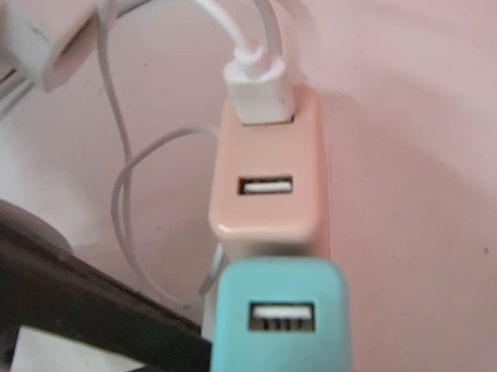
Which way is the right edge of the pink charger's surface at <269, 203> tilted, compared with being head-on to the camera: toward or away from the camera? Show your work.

Normal (right, down, forward): x=-0.20, y=-0.45, z=-0.87
Result: toward

